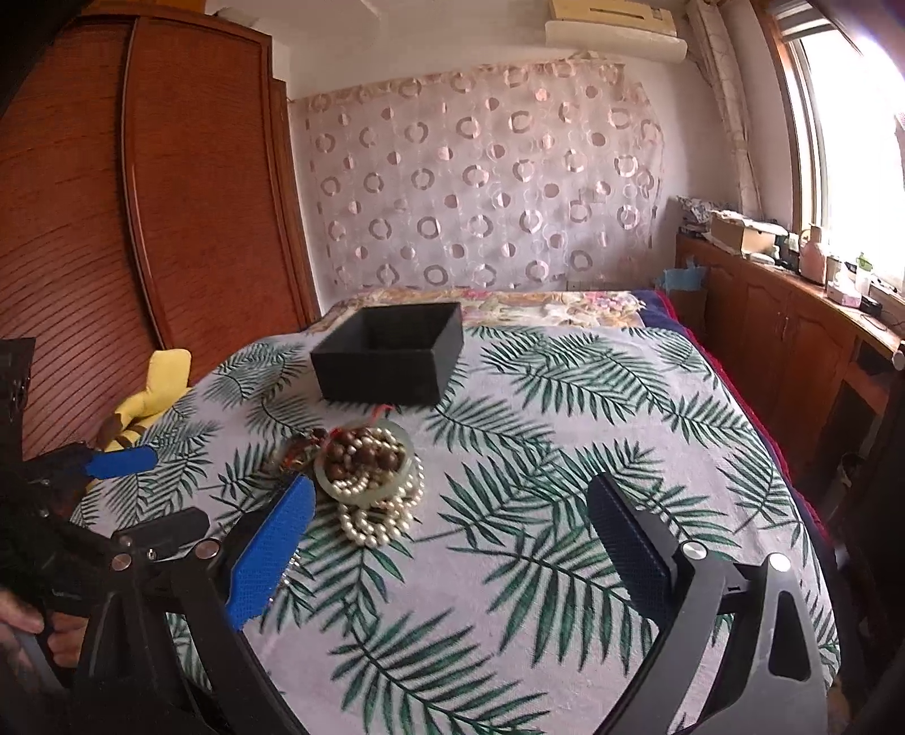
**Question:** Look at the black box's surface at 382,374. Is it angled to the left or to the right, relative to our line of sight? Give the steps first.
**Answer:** Normal (right, down, forward): (-0.18, 0.49, -0.85)
Result: to the left

